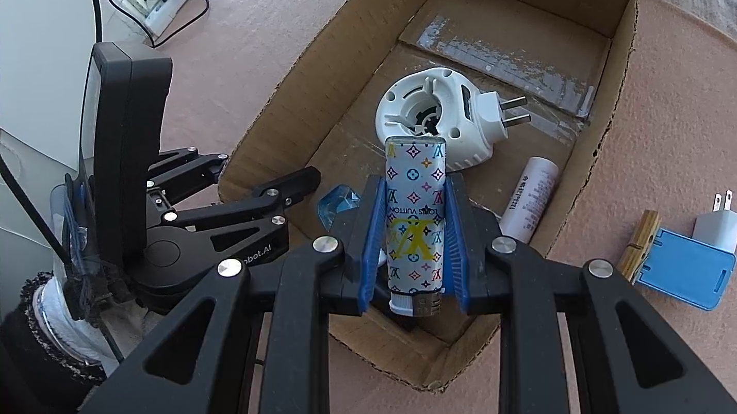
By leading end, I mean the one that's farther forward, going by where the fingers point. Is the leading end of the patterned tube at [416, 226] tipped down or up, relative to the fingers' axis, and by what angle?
Up by 61 deg
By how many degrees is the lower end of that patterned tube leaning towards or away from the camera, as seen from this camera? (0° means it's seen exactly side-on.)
Away by 9 deg
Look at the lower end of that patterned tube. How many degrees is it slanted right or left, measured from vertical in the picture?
Left by 2 deg
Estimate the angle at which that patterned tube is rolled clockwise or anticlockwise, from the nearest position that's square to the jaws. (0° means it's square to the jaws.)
Clockwise by 2 deg
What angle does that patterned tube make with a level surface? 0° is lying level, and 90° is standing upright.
12 deg
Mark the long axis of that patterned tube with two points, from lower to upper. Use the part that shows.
[413, 317] and [418, 133]
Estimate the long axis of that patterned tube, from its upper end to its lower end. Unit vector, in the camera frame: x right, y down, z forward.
[-0.04, 0.99, 0.10]
